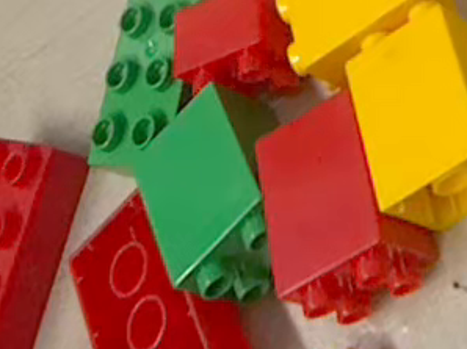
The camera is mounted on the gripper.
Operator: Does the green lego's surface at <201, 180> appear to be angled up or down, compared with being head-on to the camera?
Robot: up
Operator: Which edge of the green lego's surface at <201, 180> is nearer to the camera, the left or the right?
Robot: right
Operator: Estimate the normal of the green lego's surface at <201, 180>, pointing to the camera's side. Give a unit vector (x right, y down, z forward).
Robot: [-0.58, -0.23, -0.78]
